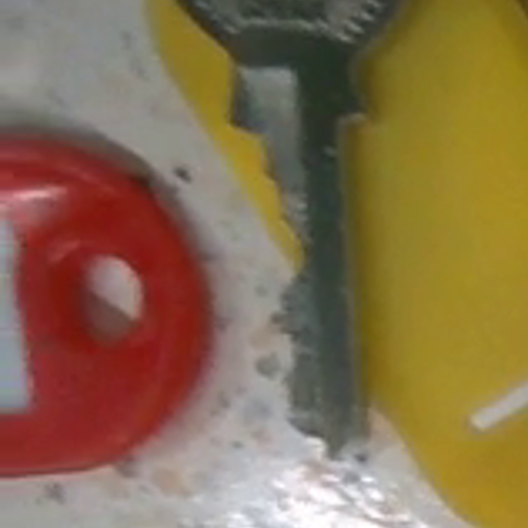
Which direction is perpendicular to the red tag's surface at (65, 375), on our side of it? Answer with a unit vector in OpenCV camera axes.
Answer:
[-0.53, -0.12, -0.84]
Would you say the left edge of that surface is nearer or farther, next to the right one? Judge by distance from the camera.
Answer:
farther
